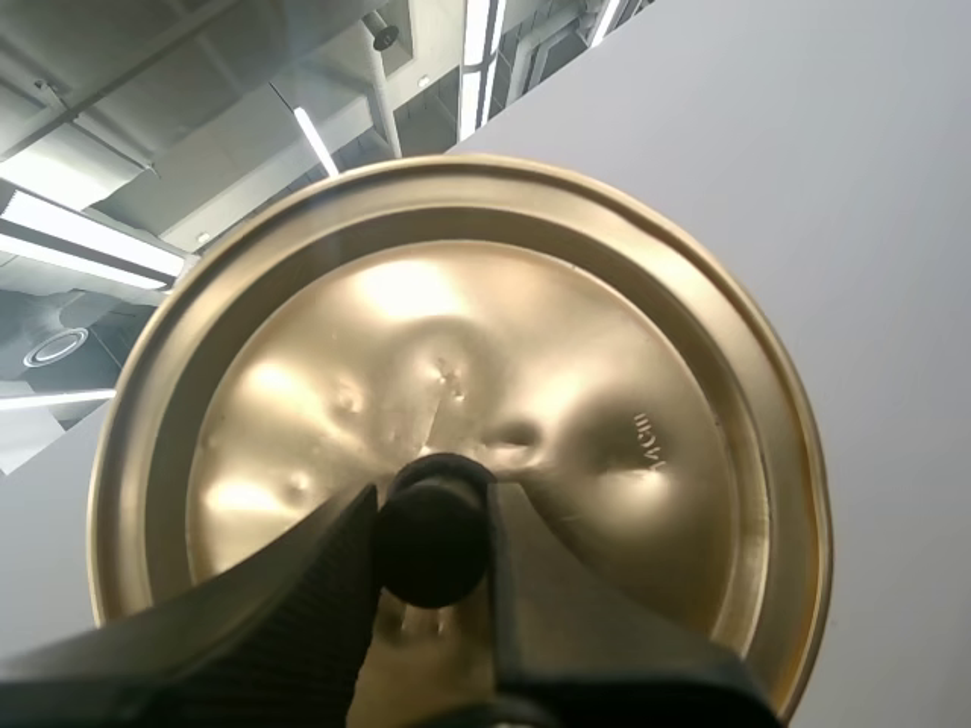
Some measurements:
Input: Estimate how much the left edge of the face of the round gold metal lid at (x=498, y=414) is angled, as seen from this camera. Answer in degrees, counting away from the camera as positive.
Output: 5
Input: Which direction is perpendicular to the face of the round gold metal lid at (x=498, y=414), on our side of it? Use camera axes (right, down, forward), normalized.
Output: [-0.11, -0.08, -0.99]
